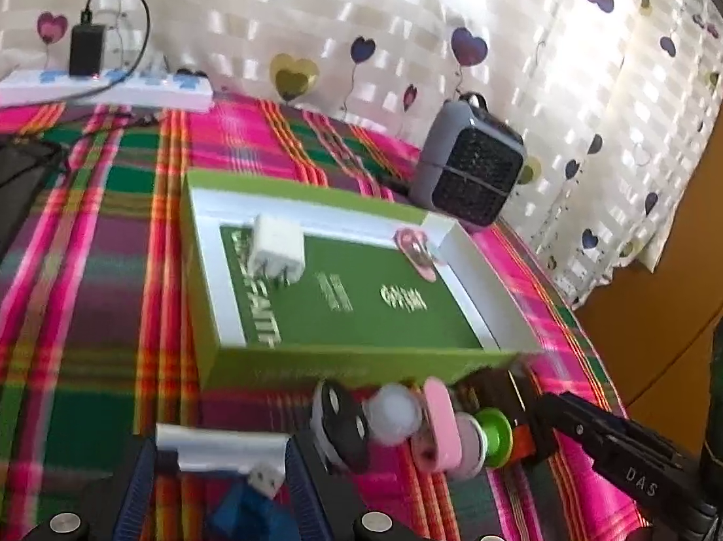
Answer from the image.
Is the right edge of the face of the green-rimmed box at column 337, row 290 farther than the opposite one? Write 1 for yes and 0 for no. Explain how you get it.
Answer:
Normal (right, down, forward): (0.45, -0.71, -0.54)
Result: 1
